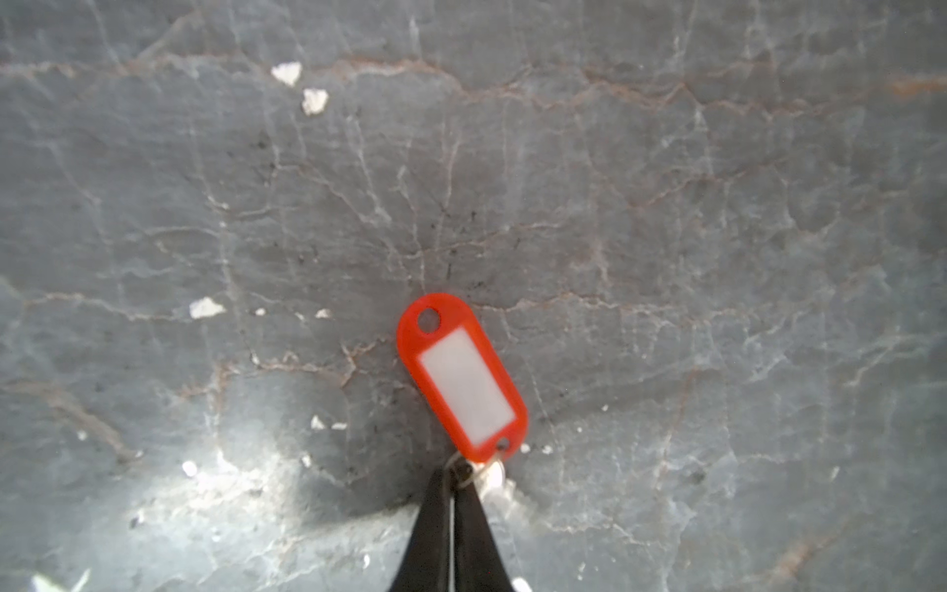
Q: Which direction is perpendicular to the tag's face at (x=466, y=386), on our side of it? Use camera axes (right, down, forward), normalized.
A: [0.24, 0.12, -0.96]
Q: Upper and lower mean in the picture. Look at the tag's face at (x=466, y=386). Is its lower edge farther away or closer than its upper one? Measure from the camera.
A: Farther away
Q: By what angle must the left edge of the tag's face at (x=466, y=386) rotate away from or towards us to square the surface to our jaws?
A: Turn it away from us by 10°
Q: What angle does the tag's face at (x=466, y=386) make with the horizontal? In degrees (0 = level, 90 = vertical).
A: 3°
